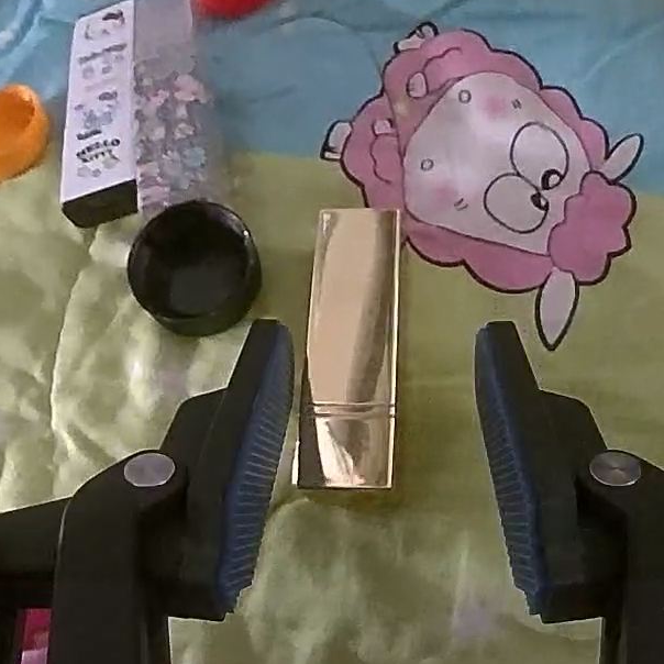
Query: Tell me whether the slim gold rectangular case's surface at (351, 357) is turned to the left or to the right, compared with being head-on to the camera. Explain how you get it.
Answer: Normal (right, down, forward): (-0.17, -0.38, -0.91)
Result: To the left.
